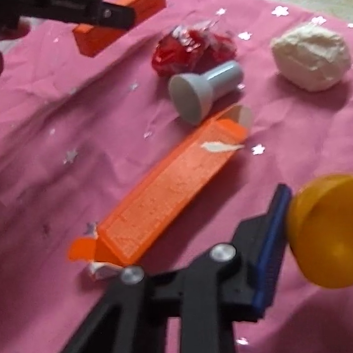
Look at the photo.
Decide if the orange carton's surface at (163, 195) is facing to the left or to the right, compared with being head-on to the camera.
left
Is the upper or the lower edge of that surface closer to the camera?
lower
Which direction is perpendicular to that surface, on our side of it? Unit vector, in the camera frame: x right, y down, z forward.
x=-0.21, y=-0.54, z=-0.81
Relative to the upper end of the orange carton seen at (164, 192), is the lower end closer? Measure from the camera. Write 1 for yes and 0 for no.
1
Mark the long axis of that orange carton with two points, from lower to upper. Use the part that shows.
(86, 277) and (250, 110)
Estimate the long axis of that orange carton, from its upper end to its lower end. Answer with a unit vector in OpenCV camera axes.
x=-0.71, y=0.66, z=-0.25
